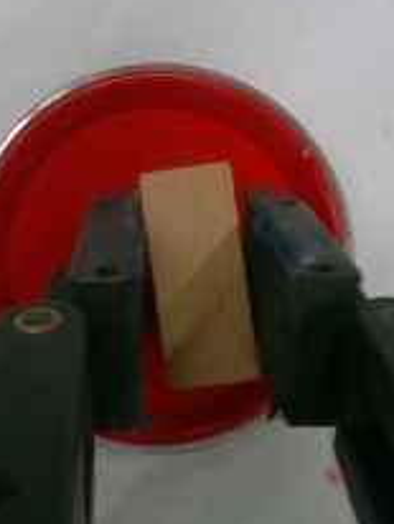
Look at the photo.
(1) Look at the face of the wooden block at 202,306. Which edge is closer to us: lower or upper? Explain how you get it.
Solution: Normal (right, down, forward): (0.11, 0.13, -0.99)
Result: the upper edge
